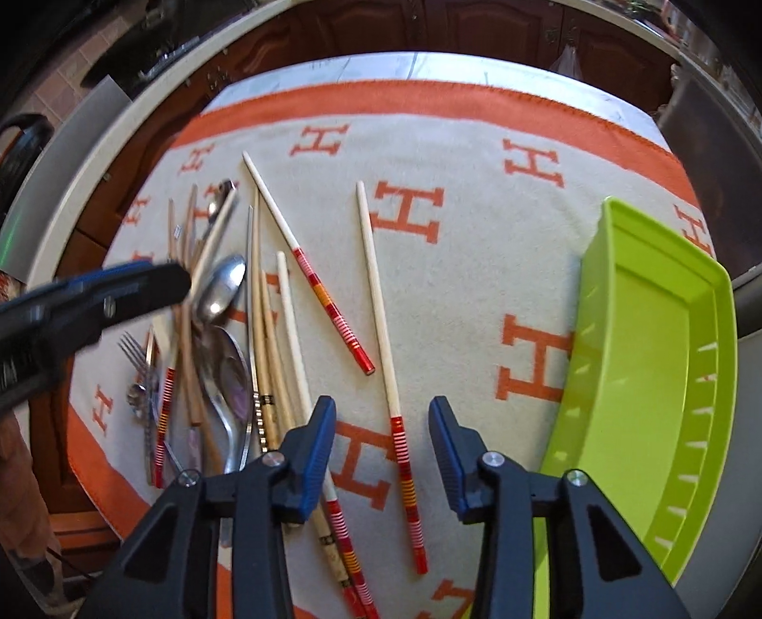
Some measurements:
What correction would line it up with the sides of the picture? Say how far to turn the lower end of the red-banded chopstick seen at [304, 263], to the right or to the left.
Turn it left by 30 degrees

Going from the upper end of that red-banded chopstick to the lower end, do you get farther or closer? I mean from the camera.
Closer

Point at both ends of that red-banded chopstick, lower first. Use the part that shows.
[371, 374] and [243, 152]

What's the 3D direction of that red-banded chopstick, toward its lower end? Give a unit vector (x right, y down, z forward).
(0.53, 0.77, -0.36)

